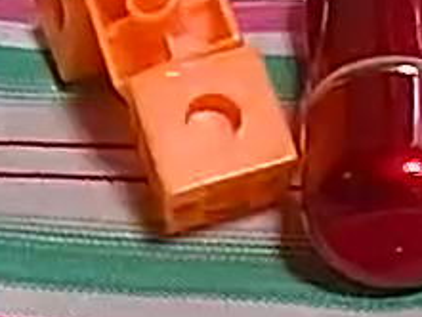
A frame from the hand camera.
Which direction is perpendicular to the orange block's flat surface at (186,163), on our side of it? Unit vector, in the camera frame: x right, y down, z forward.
[-0.01, -0.42, -0.91]
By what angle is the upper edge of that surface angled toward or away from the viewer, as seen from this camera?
25° away
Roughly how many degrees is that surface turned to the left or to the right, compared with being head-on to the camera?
2° left
